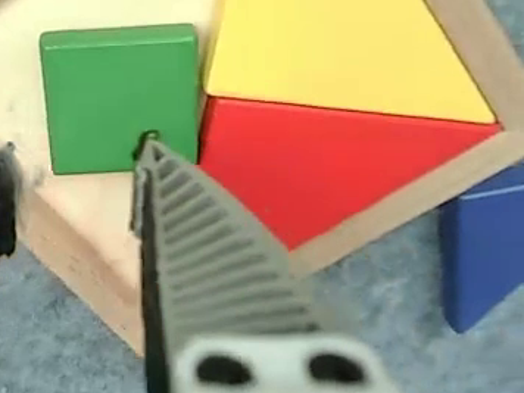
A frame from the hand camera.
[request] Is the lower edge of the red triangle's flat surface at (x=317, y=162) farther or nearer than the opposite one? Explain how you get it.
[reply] Normal (right, down, forward): [0.23, 0.59, -0.77]
Result: farther
